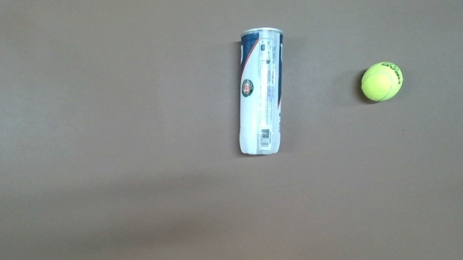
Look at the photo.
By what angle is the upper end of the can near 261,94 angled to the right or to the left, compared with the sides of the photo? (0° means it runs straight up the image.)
3° to the right
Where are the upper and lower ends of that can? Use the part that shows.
264,28 and 258,154
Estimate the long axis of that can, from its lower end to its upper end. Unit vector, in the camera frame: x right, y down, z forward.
(0.03, -1.00, 0.01)
